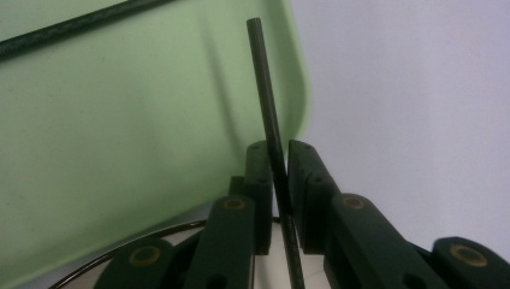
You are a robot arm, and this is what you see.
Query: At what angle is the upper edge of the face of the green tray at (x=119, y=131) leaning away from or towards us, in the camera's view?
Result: towards us by 5 degrees
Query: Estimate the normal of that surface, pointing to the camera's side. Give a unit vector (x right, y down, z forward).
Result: x=0.30, y=0.13, z=-0.94
